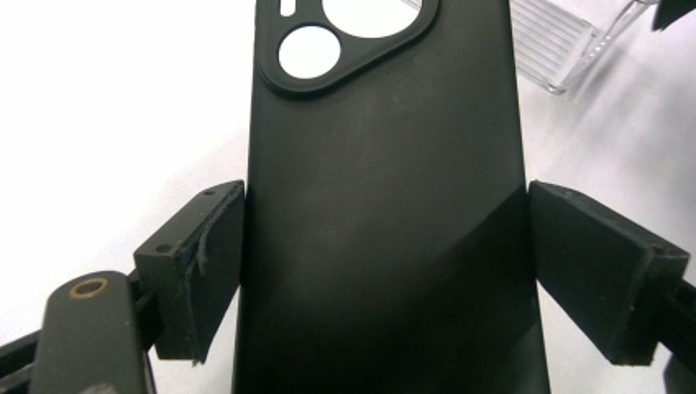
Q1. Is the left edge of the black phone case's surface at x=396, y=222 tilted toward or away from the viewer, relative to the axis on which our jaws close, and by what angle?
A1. Away by 2°

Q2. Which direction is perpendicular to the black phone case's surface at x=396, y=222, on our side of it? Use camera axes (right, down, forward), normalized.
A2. x=-0.04, y=-0.19, z=-0.98

